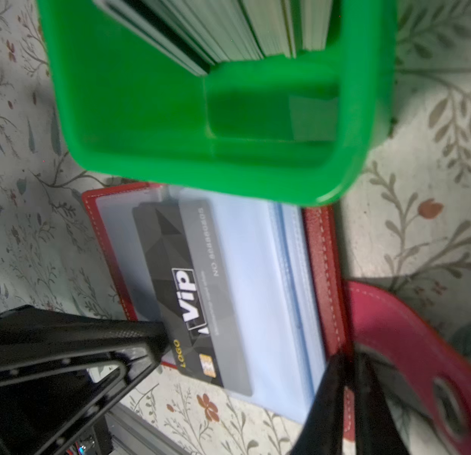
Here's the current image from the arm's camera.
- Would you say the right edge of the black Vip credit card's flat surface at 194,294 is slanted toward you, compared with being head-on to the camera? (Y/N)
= Y
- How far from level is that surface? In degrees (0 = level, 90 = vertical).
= 1 deg
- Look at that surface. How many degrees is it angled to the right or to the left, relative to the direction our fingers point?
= to the left by 26 deg
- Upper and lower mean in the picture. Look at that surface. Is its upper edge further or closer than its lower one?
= closer
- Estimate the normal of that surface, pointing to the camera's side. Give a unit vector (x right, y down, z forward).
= (-0.75, 0.24, -0.62)
